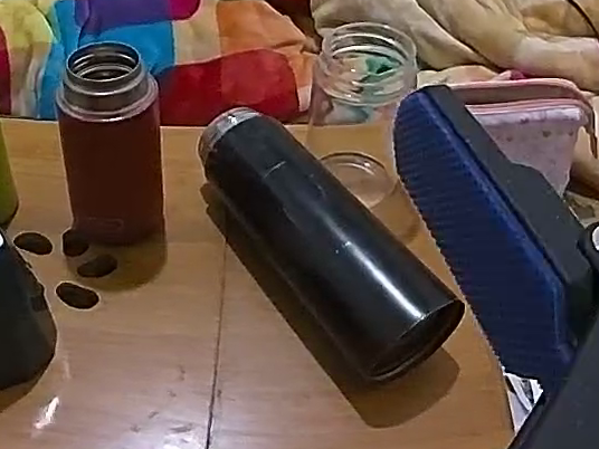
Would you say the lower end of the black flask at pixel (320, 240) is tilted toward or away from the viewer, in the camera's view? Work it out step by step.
Ends: lower (425, 358); upper (215, 118)
Axis, upper to lower (right, down, forward): (0.54, 0.64, -0.55)
Result: Toward
